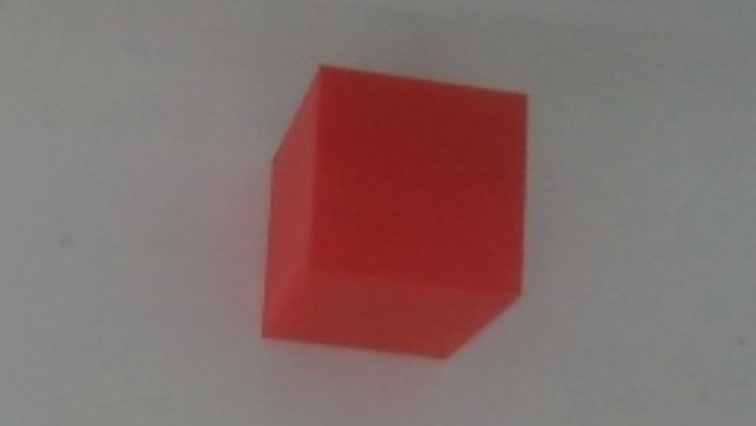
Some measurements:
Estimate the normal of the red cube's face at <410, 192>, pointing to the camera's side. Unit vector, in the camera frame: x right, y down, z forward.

(0.29, -0.29, -0.91)

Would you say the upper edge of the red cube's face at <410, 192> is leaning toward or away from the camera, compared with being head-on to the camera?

Away

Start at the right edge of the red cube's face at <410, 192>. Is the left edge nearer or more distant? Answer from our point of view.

Nearer

